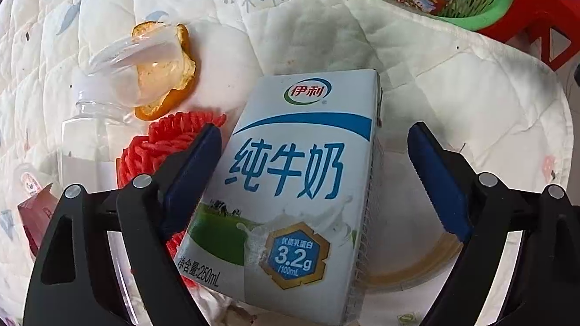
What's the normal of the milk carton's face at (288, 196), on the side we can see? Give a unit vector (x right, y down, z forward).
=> (-0.33, -0.44, -0.83)
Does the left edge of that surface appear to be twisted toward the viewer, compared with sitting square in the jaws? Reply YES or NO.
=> NO
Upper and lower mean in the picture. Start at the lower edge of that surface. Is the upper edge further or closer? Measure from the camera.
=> further
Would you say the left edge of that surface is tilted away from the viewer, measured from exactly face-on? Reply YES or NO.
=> YES
